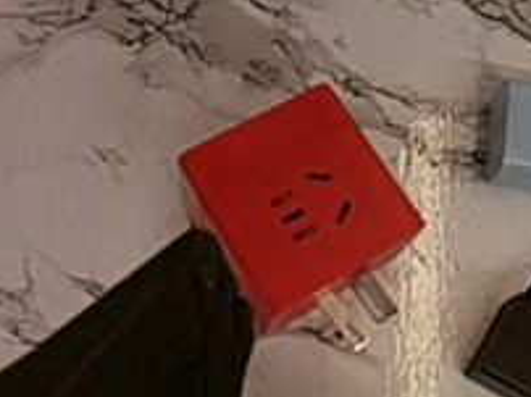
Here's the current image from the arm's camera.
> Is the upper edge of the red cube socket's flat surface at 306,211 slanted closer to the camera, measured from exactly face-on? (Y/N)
N
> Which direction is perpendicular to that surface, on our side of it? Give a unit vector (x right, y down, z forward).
x=0.04, y=-0.28, z=-0.96
